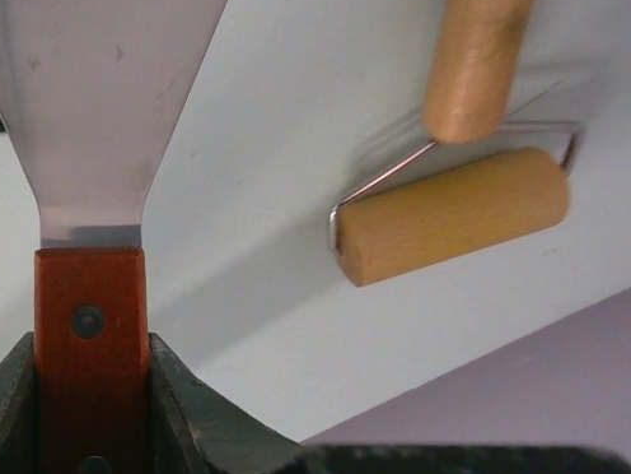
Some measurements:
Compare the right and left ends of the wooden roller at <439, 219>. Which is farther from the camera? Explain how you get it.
Ends: right <566, 178>; left <336, 253>
Axis, left to right (right, down, forward): x=0.91, y=-0.31, z=0.29
Result: Right
